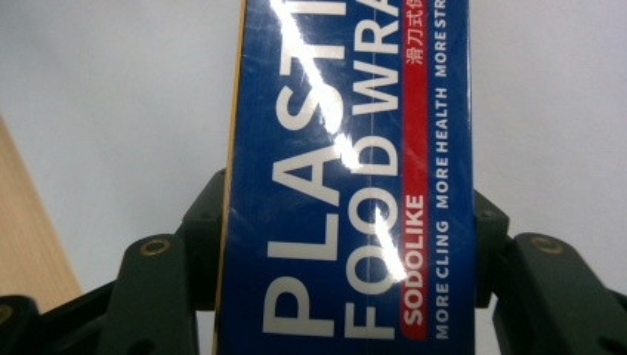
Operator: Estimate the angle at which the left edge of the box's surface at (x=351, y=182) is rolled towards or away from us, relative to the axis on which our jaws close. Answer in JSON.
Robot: {"direction": "away", "degrees": 2}
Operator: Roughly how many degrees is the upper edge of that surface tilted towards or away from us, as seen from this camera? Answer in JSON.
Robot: {"direction": "away", "degrees": 8}
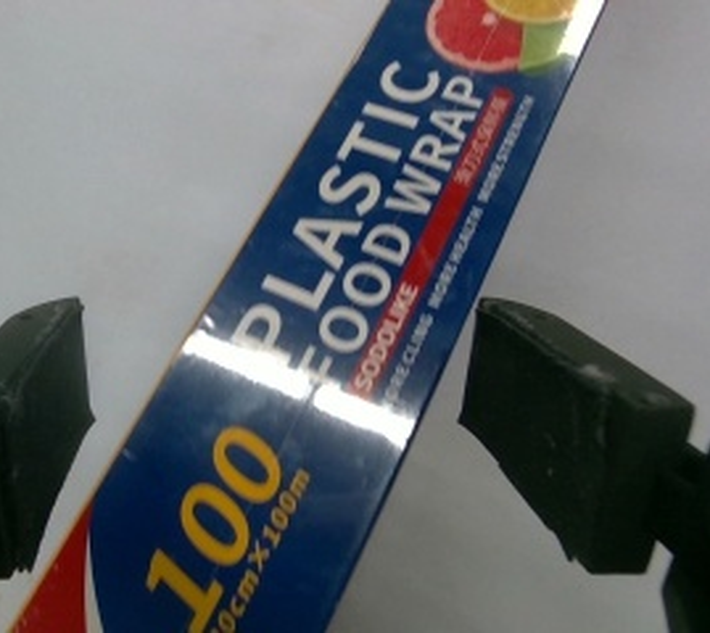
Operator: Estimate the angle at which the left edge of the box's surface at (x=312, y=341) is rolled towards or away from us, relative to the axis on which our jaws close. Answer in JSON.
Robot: {"direction": "away", "degrees": 9}
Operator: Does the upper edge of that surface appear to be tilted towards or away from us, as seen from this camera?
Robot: Away
